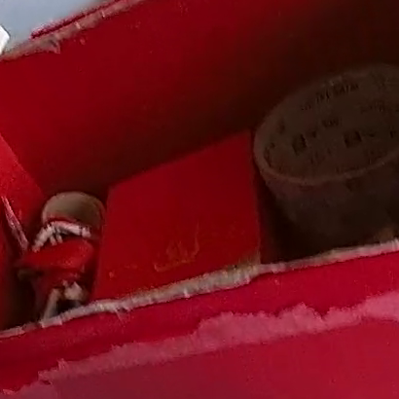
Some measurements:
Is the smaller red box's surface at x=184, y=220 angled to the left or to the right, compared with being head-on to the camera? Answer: to the left
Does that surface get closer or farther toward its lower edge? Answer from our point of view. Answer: closer
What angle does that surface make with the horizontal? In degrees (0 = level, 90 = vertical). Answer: 2°
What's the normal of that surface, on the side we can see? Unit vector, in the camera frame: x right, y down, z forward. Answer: x=-0.42, y=-0.70, z=-0.58
